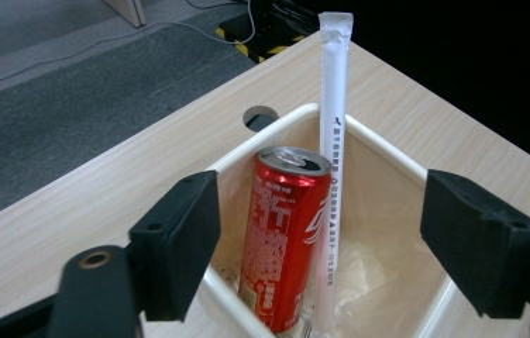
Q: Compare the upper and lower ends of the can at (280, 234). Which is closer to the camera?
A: Upper.
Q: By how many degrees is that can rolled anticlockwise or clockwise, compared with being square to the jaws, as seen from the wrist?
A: 10 deg clockwise.
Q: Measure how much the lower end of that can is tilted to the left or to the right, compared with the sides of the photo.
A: 10 deg left.
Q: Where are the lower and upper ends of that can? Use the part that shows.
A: (263, 331) and (295, 147)
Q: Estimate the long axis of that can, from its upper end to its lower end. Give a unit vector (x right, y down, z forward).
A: (-0.14, 0.94, 0.32)
